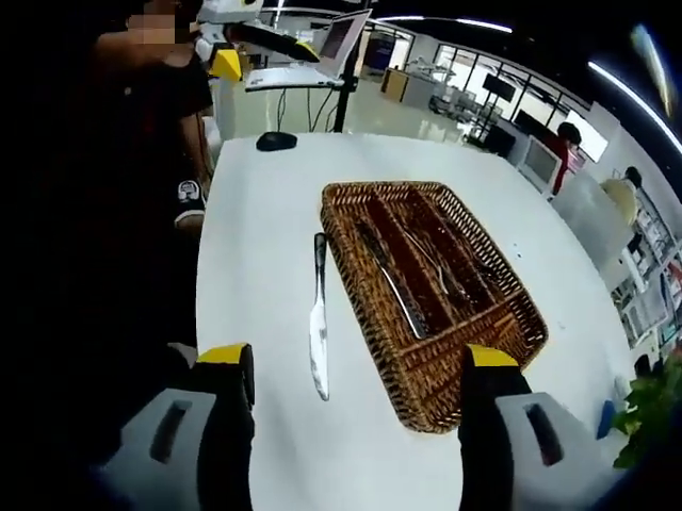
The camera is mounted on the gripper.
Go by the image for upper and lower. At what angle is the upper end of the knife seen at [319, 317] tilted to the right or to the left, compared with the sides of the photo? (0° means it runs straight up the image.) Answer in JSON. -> {"direction": "none", "degrees": 0}
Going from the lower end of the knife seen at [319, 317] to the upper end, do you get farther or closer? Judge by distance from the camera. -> farther
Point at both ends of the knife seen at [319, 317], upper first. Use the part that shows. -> [321, 233] and [320, 400]
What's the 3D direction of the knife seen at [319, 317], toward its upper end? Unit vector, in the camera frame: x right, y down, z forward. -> (-0.03, -0.80, 0.60)
